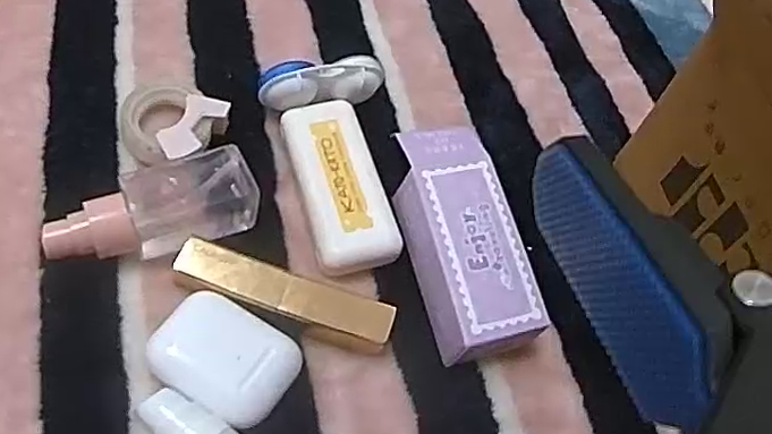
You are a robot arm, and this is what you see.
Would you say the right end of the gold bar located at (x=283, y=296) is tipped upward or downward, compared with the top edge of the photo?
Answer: Downward
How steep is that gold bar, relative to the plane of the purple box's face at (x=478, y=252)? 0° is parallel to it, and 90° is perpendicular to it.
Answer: 5 deg
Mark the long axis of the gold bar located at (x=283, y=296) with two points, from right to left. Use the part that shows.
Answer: (x=391, y=334) and (x=177, y=252)
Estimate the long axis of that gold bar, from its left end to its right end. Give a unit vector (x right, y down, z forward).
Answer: (0.93, 0.35, 0.12)
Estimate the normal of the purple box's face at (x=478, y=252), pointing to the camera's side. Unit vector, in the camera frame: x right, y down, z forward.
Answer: (0.20, -0.48, -0.85)
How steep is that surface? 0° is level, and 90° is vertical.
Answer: 4 deg
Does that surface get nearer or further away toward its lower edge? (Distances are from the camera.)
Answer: Nearer
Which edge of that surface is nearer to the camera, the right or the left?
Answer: The left edge
